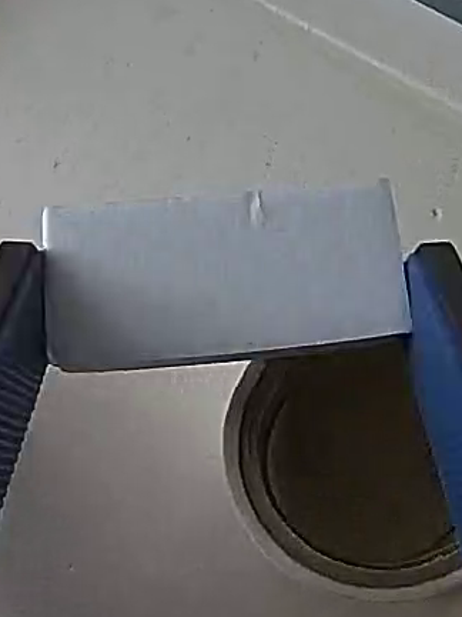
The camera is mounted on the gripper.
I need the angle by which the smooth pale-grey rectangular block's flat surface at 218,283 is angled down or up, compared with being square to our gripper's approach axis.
Up by 42 degrees
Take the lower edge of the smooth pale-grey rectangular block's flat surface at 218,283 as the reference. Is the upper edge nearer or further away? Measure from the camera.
Further away
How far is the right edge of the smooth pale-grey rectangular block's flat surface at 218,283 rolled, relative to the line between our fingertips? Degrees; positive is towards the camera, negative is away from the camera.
0
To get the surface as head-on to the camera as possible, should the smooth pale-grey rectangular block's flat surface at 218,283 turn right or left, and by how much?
0 degrees
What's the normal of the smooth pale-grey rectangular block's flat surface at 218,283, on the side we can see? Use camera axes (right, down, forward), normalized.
x=0.01, y=-0.17, z=-0.99
